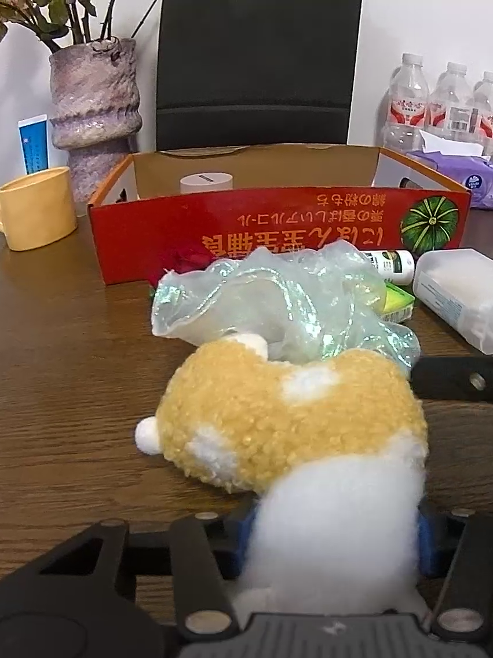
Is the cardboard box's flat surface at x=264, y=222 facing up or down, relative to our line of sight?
Down.

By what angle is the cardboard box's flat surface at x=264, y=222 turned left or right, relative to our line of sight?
9 degrees right.

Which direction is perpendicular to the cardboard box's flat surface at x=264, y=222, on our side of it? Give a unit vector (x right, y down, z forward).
(0.12, 0.58, -0.80)

